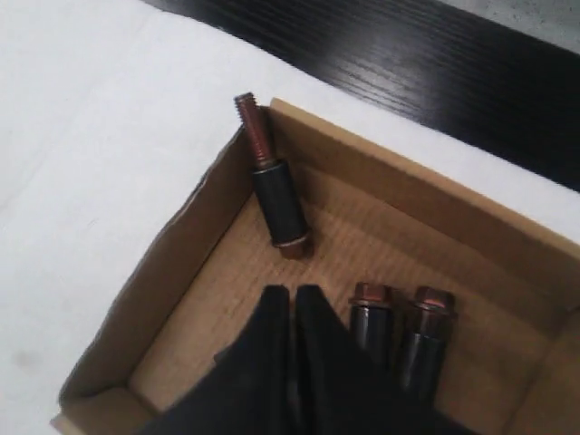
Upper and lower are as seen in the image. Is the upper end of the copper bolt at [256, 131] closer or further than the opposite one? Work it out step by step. Ends: upper [244, 94]; lower [268, 167]
Axis, lower to upper (right, down, forward): x=-0.27, y=-0.85, z=-0.46
Result: Closer
